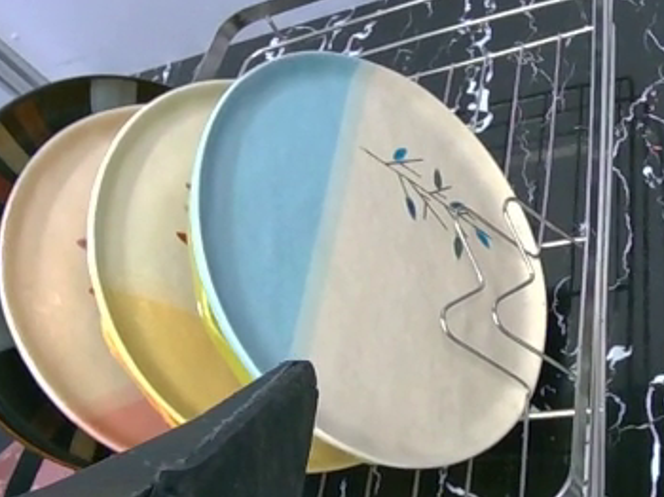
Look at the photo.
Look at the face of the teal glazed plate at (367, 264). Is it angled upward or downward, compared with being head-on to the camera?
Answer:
up
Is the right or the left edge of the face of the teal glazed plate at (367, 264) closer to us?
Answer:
left
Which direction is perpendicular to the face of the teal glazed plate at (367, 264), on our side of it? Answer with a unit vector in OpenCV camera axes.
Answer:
x=0.54, y=-0.38, z=-0.75
